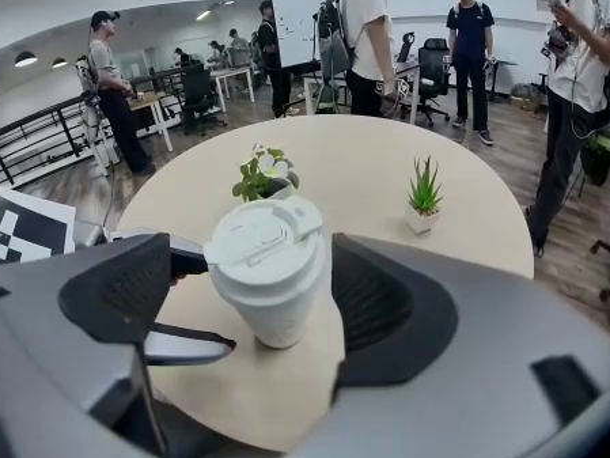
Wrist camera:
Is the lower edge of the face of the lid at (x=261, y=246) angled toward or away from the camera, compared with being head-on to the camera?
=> Toward.
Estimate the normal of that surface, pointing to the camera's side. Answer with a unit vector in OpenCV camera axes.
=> [0.08, -0.60, -0.80]
